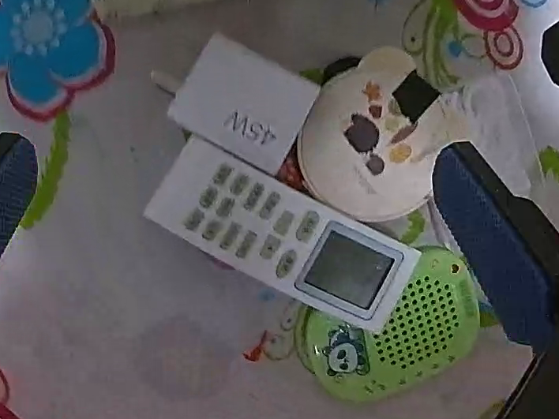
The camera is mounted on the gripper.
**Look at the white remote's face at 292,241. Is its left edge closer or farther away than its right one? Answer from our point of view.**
Closer.

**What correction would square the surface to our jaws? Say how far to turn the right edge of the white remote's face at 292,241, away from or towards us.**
0°.

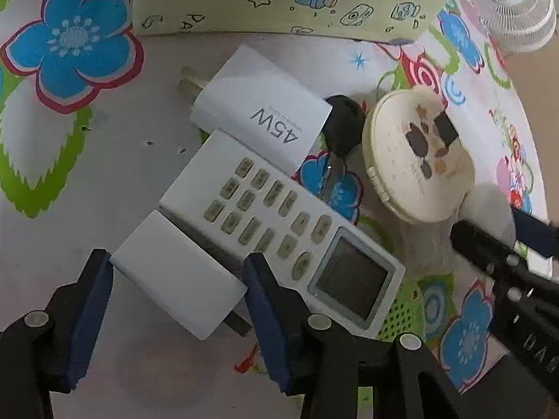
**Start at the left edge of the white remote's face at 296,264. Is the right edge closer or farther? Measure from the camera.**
Farther.

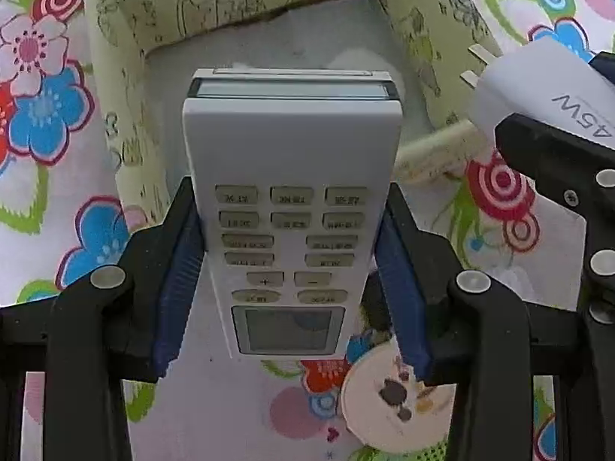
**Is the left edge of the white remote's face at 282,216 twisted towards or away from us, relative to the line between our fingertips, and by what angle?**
1° away.

